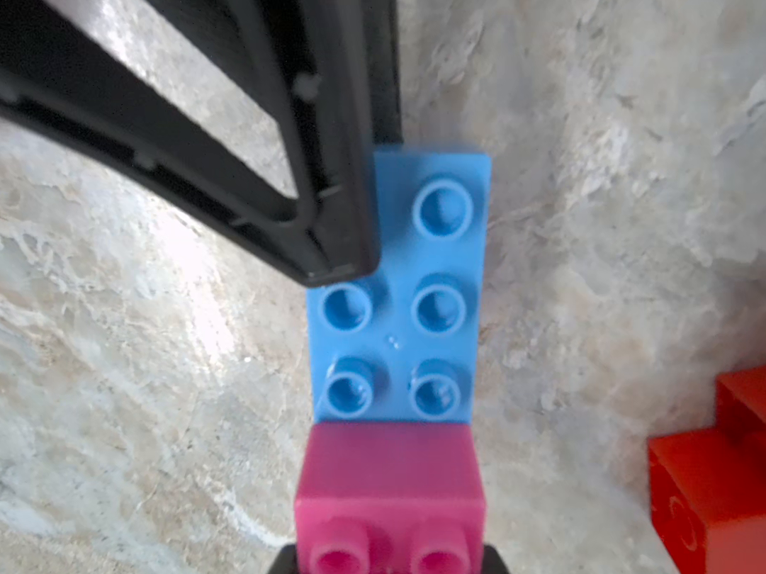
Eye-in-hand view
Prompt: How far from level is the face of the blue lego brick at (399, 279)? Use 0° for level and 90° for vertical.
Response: 0 degrees.

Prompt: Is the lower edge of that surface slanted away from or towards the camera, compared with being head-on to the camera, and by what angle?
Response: 20 degrees away.

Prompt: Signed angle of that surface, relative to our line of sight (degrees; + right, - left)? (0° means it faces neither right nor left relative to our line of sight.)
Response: -2

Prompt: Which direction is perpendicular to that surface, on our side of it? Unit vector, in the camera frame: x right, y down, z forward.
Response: (-0.06, 0.35, -0.93)

